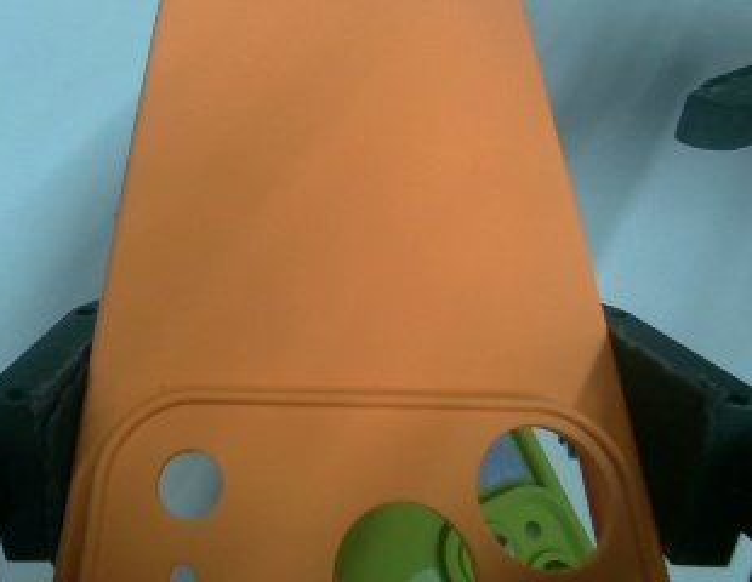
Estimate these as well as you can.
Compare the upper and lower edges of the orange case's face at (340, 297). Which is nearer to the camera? Lower
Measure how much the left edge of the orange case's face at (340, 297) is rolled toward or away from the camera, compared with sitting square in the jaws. Toward by 2°
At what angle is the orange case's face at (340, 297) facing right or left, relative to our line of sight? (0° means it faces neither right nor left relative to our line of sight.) Right by 7°
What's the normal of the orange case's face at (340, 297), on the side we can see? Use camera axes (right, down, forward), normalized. x=0.17, y=-0.38, z=-0.91
